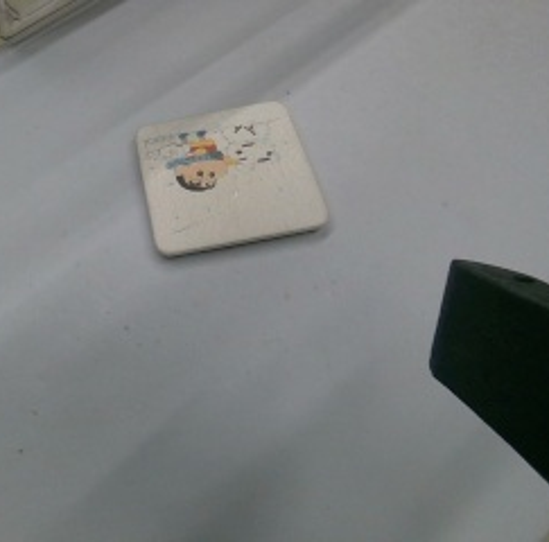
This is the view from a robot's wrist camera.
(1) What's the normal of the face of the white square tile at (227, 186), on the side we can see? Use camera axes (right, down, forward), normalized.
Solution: [0.08, -0.50, -0.86]
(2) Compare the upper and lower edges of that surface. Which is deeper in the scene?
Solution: upper
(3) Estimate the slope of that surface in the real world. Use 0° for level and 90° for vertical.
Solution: 2°
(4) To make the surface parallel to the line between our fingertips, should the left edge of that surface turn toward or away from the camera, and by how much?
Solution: turn it toward the camera by 7°
